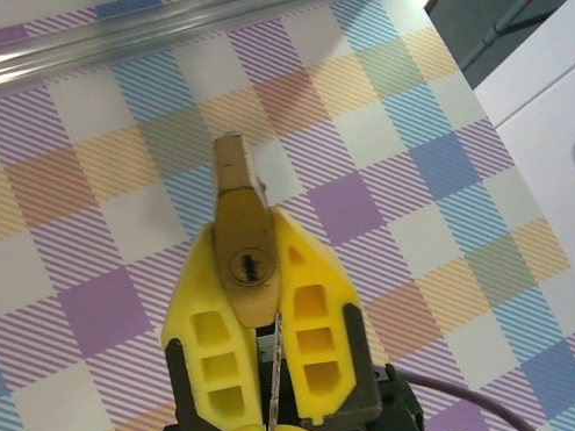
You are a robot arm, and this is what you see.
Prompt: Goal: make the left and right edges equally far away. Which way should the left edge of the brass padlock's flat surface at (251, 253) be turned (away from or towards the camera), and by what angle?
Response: Turn it away from the camera by 3 deg.

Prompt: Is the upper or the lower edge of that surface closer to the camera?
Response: The upper edge.

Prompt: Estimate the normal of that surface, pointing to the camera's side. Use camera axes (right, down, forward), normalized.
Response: (0.12, 0.44, -0.89)

